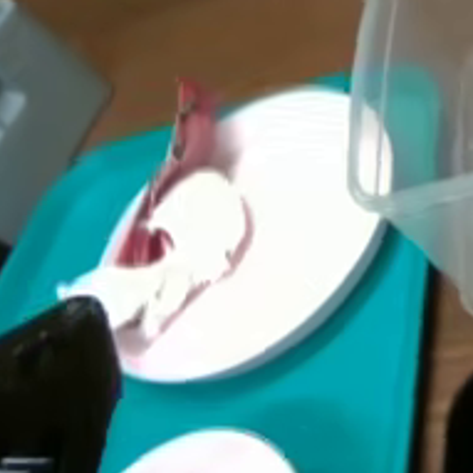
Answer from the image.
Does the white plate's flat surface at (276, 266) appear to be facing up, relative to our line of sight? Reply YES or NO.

YES

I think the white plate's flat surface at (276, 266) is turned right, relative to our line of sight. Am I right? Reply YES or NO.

NO

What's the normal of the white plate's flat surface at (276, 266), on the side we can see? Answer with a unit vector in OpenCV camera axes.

x=-0.57, y=-0.58, z=-0.59

